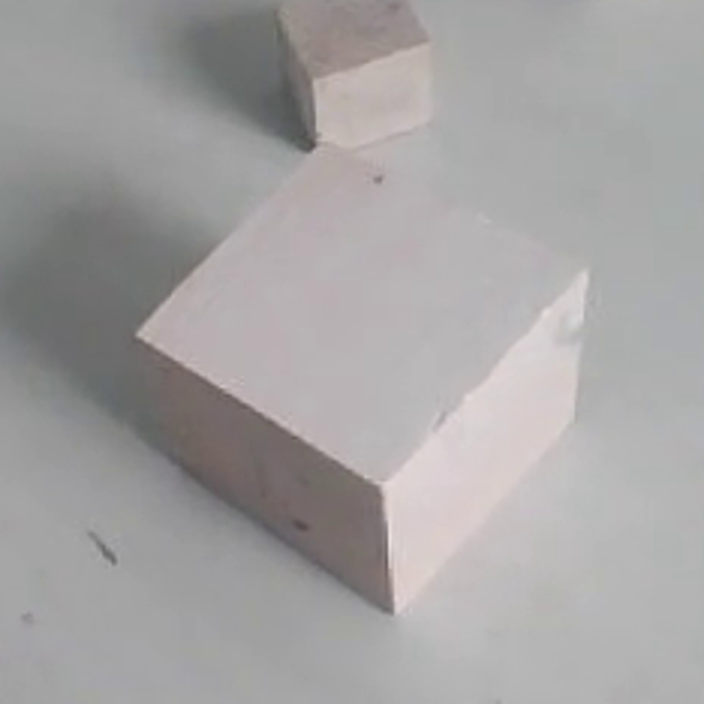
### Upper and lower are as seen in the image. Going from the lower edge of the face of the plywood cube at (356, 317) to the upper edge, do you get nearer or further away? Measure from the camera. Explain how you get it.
Normal (right, down, forward): x=-0.07, y=-0.52, z=-0.85
Result: further away

